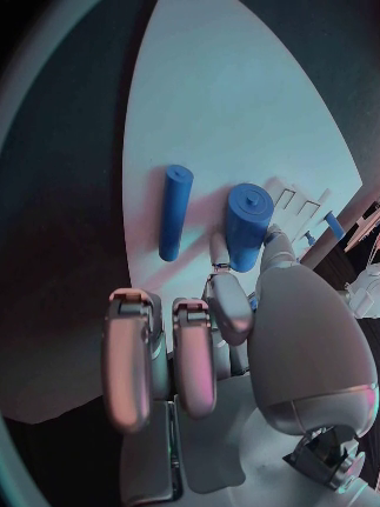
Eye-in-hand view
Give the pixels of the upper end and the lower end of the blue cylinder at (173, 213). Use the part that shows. (182, 166) and (167, 260)
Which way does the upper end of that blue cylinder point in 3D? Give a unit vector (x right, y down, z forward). (0.19, -0.66, -0.73)
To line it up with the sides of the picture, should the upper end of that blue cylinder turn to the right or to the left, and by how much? Turn it to the left by 9°.
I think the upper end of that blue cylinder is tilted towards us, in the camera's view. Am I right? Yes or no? Yes.
